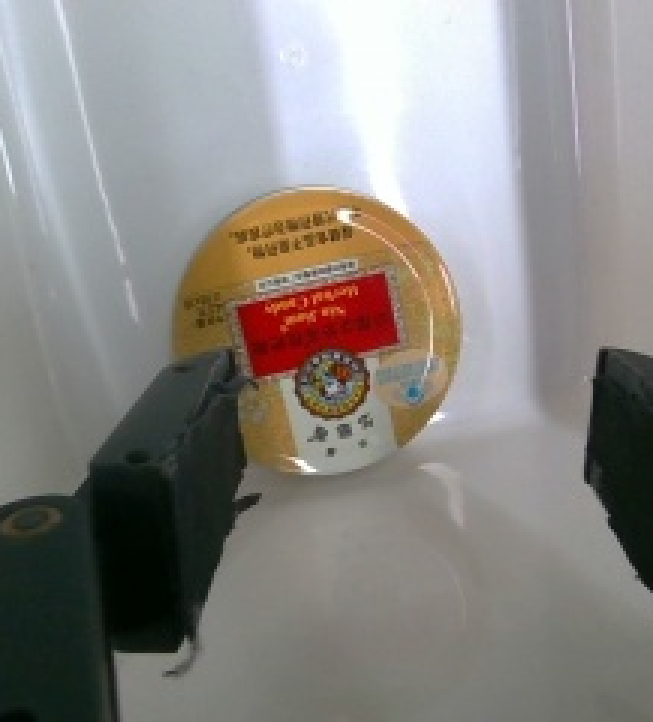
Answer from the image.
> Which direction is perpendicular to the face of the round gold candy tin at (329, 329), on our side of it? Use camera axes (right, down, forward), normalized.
(0.10, 0.21, -0.97)
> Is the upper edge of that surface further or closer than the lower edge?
Closer
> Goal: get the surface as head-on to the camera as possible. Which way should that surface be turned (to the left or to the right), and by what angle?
Turn it left by 6°
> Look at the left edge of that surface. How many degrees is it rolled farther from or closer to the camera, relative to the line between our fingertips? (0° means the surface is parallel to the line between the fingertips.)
Closer by 9°
